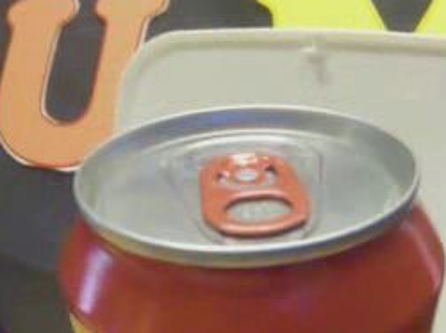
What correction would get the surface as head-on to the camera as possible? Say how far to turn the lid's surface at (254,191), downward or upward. Turn it 55° downward.
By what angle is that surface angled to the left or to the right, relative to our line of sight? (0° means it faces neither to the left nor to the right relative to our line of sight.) 4° to the left.
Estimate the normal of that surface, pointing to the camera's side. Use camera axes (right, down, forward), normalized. x=-0.07, y=-0.85, z=-0.52
